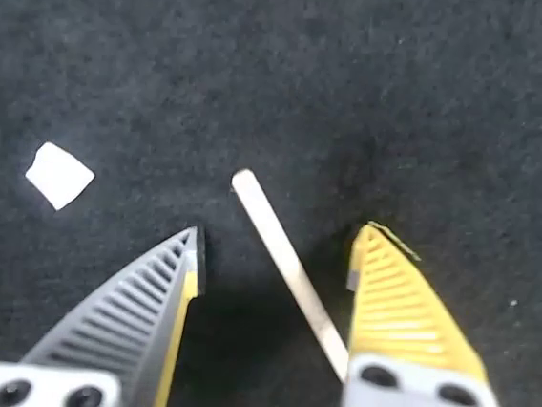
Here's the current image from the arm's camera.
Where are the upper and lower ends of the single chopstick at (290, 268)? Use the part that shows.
(238, 171) and (350, 378)
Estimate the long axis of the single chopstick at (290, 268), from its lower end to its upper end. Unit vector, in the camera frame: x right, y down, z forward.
(-0.43, -0.82, -0.37)
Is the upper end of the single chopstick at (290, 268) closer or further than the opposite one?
closer
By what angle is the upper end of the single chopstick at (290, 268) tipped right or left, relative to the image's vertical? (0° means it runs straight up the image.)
28° left
